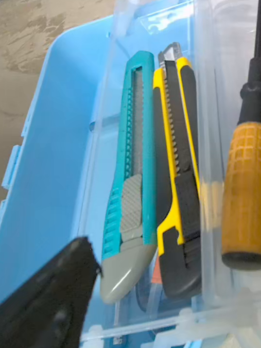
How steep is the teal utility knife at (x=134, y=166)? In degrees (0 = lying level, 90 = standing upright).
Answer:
3 deg
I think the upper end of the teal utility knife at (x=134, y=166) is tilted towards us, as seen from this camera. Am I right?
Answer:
No
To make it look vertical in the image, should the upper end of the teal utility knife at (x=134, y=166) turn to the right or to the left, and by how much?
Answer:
Turn it left by 3 deg
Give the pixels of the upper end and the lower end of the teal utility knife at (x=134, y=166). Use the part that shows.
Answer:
(x=140, y=50) and (x=128, y=302)
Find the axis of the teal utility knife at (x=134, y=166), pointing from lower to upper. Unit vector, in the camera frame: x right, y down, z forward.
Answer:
[0.01, -0.88, 0.47]
